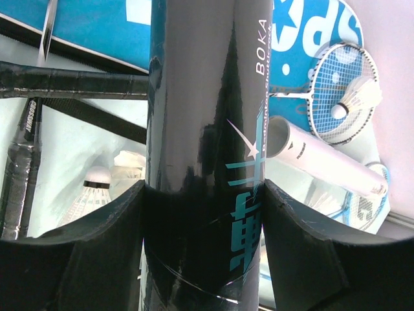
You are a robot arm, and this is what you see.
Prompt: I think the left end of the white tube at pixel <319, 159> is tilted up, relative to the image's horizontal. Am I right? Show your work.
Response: Ends: left <263, 130>; right <385, 194>
Result: Yes

